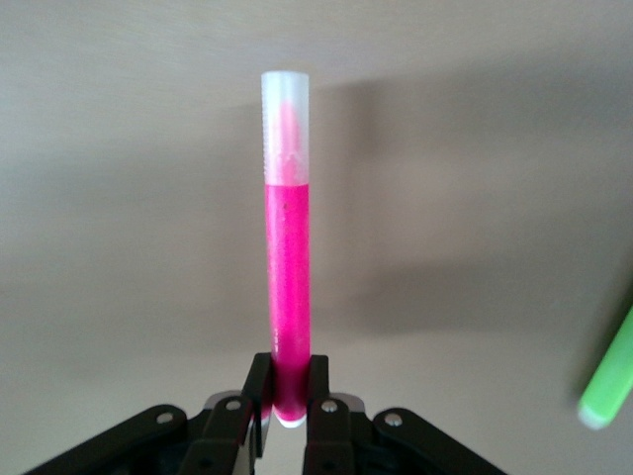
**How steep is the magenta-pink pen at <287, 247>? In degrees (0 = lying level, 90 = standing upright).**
11°

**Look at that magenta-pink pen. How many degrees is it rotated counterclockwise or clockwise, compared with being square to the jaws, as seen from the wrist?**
0°

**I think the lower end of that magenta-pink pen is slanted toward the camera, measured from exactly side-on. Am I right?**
no

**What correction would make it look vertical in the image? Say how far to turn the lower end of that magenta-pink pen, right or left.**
turn it 2° left

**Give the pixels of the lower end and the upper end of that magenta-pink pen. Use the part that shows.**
<293, 426> and <282, 71>

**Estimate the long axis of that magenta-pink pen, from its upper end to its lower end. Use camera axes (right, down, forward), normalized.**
(0.01, 0.98, 0.22)

